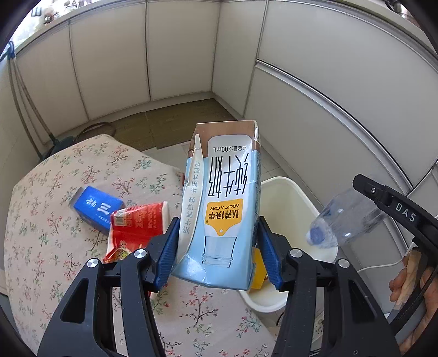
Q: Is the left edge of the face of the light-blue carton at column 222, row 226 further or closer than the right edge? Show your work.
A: Normal (right, down, forward): [-0.21, -0.46, -0.86]
Result: Further
